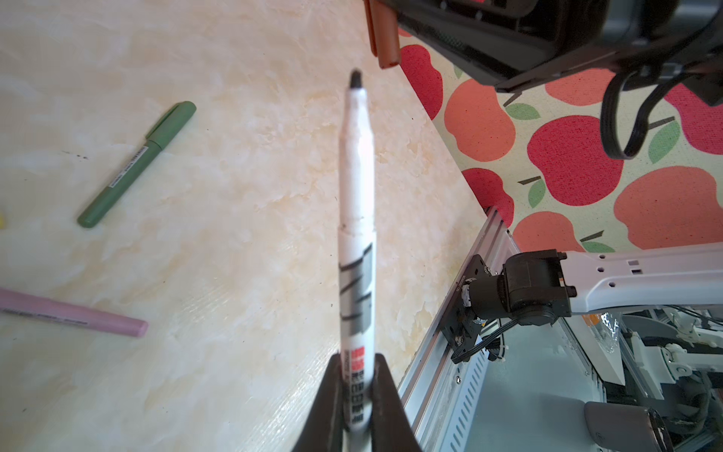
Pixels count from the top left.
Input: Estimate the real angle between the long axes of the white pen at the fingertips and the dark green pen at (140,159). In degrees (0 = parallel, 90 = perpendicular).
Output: 50 degrees
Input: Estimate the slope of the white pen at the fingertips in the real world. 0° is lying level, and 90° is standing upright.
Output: 32 degrees
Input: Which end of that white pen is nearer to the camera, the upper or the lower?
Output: upper
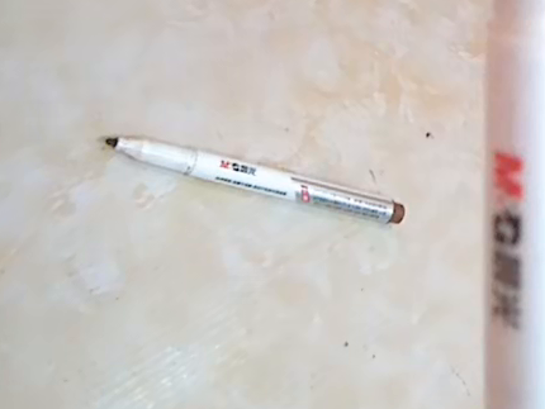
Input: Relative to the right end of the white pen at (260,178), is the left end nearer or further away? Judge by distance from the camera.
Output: nearer
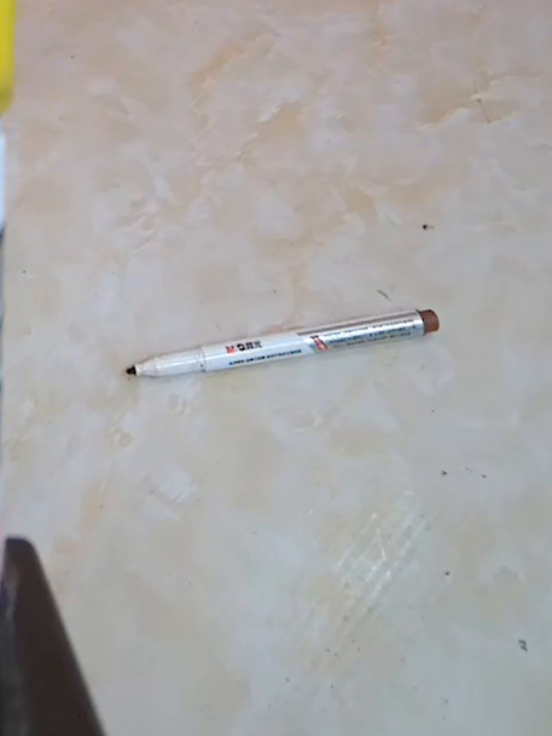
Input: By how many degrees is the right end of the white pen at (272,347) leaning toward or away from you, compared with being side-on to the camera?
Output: away by 16 degrees
